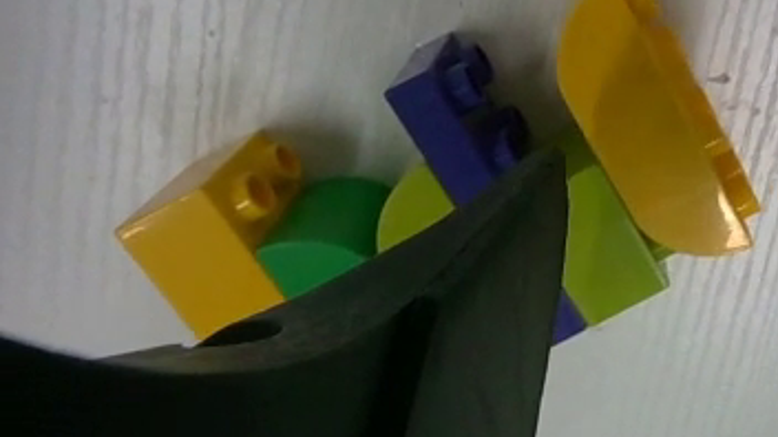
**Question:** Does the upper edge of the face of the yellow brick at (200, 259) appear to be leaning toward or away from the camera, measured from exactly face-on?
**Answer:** toward

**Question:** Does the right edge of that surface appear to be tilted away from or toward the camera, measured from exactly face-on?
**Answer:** toward

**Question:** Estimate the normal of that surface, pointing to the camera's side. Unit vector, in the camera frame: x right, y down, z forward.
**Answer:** (-0.18, 0.43, -0.88)

